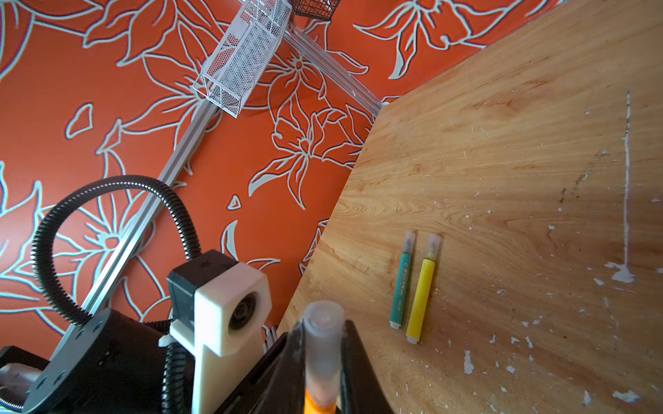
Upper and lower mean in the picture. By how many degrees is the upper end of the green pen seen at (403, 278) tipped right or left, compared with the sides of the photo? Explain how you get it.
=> Ends: upper (410, 231); lower (395, 328)
Result: Right by 9 deg.
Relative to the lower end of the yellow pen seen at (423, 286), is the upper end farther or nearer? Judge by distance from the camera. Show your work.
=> Ends: upper (435, 234); lower (410, 342)
Axis, lower to upper (right, down, forward): [0.37, -0.88, 0.31]
Result: Farther.
